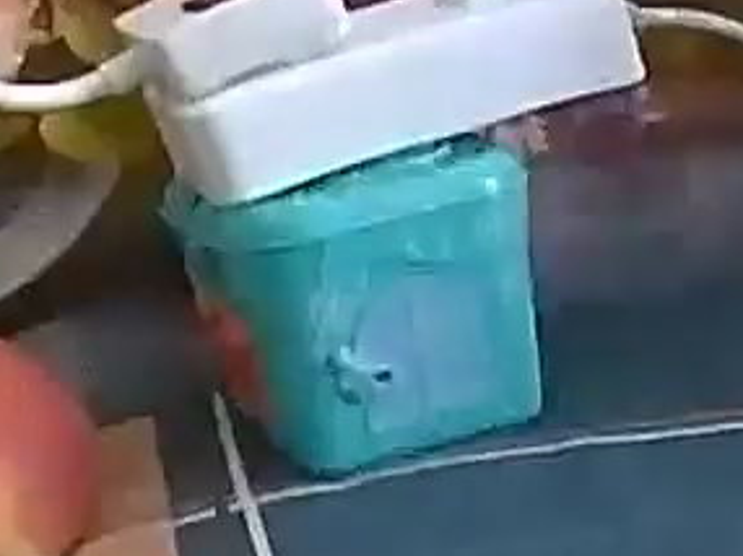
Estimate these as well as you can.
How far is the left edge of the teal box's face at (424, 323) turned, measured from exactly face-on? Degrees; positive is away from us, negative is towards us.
-24
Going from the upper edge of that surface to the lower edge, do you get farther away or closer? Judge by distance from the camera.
Farther away
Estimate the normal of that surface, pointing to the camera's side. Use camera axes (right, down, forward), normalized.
[0.36, 0.28, -0.89]
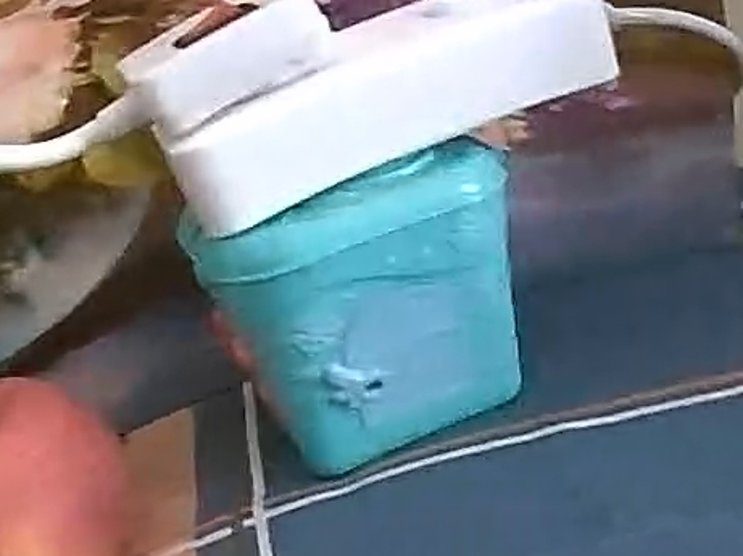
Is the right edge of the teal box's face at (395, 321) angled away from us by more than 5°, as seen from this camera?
Yes
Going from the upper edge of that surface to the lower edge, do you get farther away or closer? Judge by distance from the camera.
Farther away
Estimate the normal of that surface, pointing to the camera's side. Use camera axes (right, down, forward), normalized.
[0.33, 0.37, -0.87]
